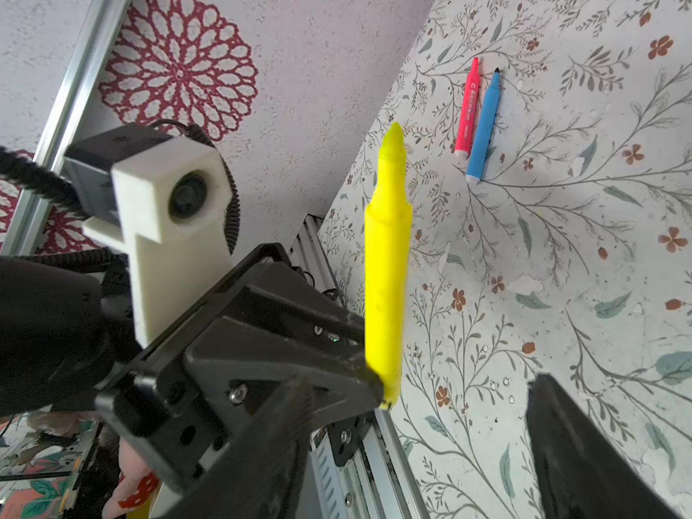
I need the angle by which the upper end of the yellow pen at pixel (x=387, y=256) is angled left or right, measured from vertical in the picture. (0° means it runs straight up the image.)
right by 3 degrees
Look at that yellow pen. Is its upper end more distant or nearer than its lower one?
nearer
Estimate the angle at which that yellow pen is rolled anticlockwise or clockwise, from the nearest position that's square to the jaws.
clockwise by 5 degrees
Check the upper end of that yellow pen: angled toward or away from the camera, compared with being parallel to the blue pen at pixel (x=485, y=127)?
toward the camera
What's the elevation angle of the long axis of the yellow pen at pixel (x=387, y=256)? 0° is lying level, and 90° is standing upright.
30 degrees
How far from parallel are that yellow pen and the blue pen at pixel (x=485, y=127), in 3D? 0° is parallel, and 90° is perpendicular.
42 degrees
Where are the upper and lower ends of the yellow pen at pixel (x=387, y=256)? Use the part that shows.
(x=395, y=122) and (x=379, y=408)
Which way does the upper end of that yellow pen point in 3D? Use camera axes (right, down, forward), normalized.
x=-0.02, y=-0.78, z=-0.63
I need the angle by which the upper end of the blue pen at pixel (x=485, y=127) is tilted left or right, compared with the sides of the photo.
right by 14 degrees
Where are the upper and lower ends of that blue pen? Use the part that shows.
(x=499, y=68) and (x=471, y=182)
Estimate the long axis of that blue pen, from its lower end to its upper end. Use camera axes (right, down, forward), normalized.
x=0.29, y=-0.96, z=-0.02
